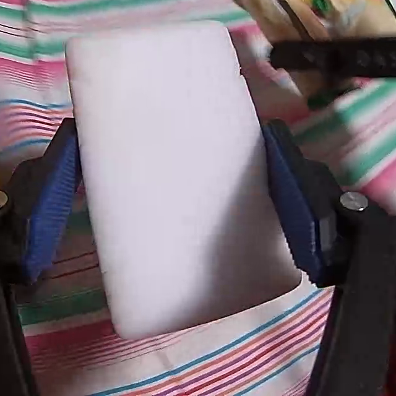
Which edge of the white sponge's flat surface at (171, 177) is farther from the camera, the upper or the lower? the upper edge
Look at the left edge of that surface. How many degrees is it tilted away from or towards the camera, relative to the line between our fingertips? 6 deg towards the camera
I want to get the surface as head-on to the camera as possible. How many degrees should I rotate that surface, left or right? turn it 6 deg left
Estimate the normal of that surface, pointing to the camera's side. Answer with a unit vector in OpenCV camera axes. [0.18, -0.14, -0.97]
